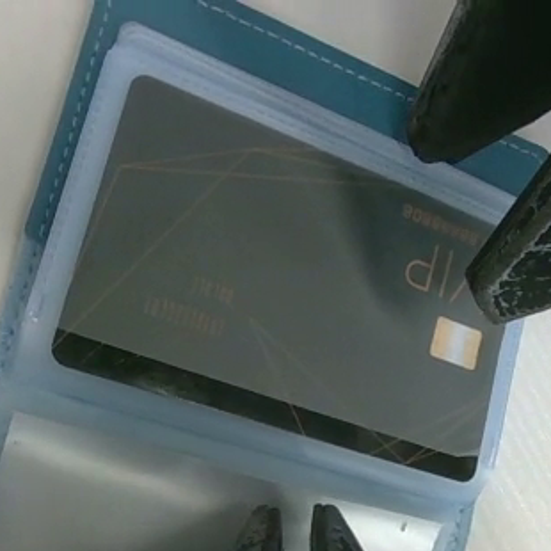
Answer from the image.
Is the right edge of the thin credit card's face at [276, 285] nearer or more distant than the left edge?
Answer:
More distant
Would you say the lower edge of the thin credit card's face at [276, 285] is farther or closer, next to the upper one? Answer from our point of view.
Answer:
Closer
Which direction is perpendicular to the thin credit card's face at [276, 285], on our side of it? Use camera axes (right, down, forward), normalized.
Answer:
(0.30, -0.20, -0.93)
